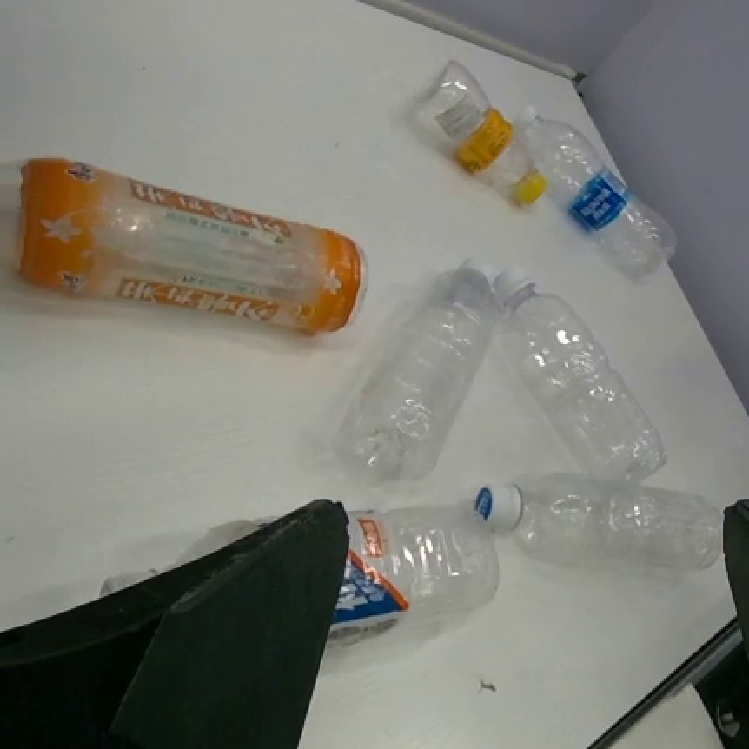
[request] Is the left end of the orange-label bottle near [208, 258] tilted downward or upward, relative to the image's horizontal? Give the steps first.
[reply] Ends: left [15, 213]; right [362, 295]
Result: upward
